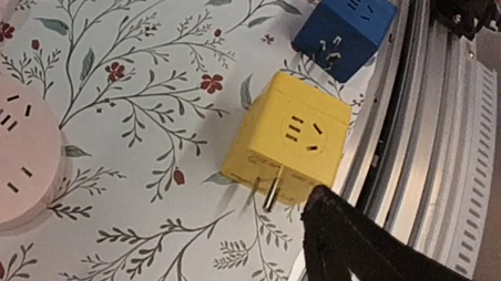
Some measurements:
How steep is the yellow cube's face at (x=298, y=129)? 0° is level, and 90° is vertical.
0°
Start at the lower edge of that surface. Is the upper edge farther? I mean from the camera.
yes
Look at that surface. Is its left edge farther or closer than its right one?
closer
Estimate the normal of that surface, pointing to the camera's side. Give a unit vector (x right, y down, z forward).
x=0.33, y=-0.32, z=-0.89
